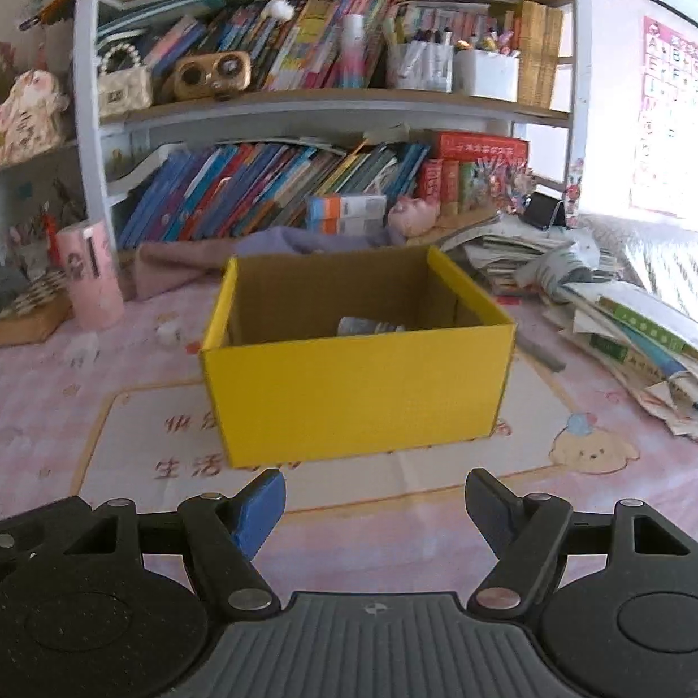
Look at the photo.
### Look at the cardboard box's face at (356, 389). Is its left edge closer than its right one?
yep

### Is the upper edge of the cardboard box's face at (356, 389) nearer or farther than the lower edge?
nearer

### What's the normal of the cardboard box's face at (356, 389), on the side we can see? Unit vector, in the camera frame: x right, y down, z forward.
(0.14, 0.52, -0.84)

